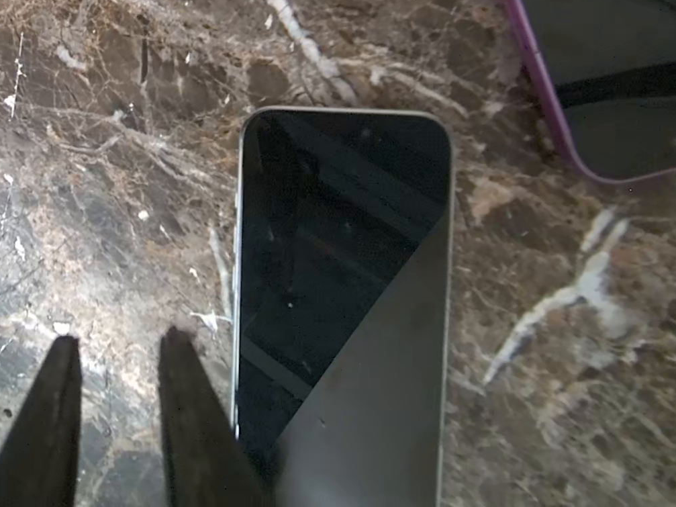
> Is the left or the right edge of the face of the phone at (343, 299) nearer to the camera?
left
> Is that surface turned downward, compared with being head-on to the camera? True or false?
true
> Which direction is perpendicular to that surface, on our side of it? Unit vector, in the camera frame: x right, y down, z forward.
x=0.13, y=0.29, z=-0.95
